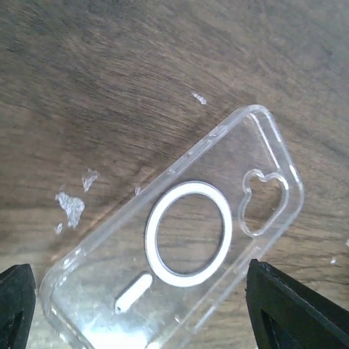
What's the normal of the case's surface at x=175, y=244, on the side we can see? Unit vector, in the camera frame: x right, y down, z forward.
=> [0.56, 0.05, -0.83]
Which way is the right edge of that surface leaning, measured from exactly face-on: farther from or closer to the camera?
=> Farther.
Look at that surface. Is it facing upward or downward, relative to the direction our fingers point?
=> Up.
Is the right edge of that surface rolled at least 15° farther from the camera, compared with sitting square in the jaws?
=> Yep.
